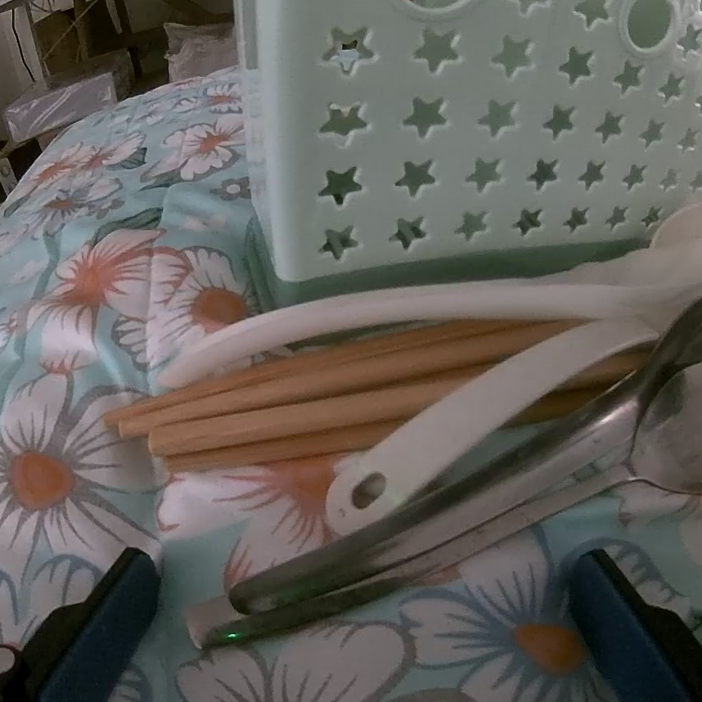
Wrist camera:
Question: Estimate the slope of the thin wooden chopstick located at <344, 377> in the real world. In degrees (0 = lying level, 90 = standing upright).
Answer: 7°

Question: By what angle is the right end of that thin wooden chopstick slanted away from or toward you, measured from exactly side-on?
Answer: toward by 4°

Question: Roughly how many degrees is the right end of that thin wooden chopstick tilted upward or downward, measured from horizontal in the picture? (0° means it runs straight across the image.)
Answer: up by 12°

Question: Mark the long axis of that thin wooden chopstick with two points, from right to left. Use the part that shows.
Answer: <574, 331> and <115, 429>

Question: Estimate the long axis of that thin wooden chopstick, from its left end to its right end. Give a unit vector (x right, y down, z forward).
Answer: [0.98, -0.21, -0.04]

